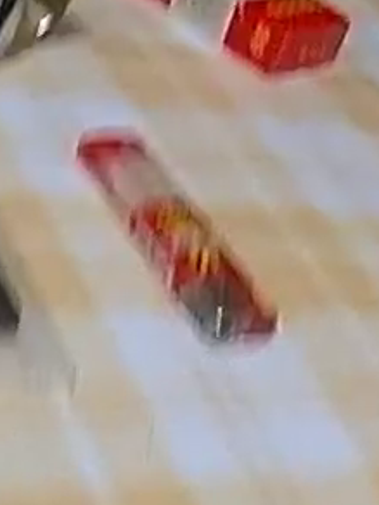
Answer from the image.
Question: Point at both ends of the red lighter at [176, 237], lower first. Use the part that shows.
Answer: [258, 347] and [91, 128]

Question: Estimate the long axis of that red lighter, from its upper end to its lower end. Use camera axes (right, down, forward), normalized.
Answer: x=0.51, y=0.66, z=-0.55

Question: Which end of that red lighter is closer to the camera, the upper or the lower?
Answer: Lower.

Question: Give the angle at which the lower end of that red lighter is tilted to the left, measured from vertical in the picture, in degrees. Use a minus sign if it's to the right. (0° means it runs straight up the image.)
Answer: -37

